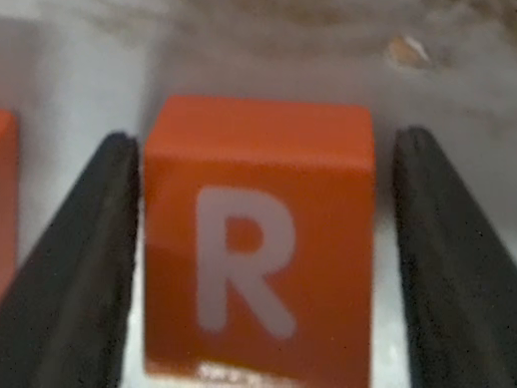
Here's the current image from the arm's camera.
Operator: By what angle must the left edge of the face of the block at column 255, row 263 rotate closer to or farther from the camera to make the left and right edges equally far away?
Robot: Turn it 6° closer to the camera.
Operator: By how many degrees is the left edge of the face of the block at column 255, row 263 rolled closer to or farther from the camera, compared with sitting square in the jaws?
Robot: 3° farther.
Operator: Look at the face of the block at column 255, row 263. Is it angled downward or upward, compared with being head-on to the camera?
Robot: Down.
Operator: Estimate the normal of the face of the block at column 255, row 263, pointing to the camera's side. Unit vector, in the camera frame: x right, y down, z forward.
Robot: [-0.08, 0.51, -0.86]
